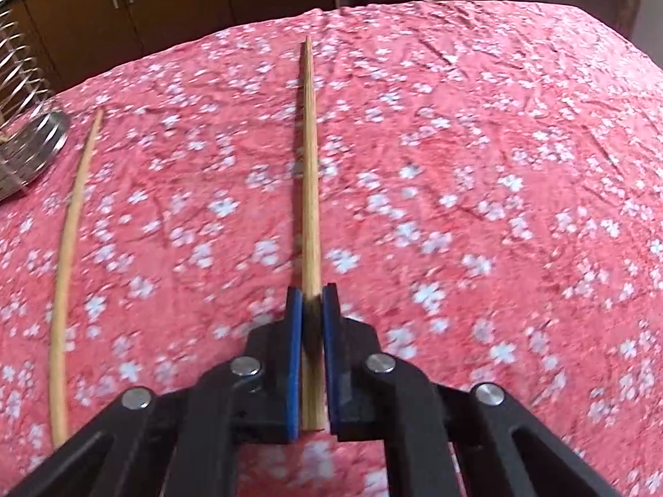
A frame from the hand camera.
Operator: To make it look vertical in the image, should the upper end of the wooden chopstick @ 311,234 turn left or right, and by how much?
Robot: Turn it 1° right
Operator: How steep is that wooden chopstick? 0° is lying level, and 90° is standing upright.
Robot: 2°
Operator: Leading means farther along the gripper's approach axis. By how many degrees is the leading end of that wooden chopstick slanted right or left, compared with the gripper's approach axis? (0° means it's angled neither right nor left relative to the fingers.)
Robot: 1° left
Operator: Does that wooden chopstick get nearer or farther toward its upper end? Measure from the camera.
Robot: Farther
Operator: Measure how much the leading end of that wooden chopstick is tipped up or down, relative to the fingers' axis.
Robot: 35° up
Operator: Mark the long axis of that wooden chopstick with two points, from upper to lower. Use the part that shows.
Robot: 308,37 and 315,430
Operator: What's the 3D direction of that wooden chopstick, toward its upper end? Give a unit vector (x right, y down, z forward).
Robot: [-0.05, -0.83, 0.56]
